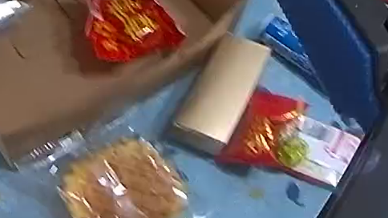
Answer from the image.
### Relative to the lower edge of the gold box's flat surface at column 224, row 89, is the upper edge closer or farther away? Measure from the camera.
farther away

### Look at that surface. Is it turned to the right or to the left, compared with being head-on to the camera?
to the right

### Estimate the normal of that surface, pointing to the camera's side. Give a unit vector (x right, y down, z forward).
[0.15, -0.40, -0.91]

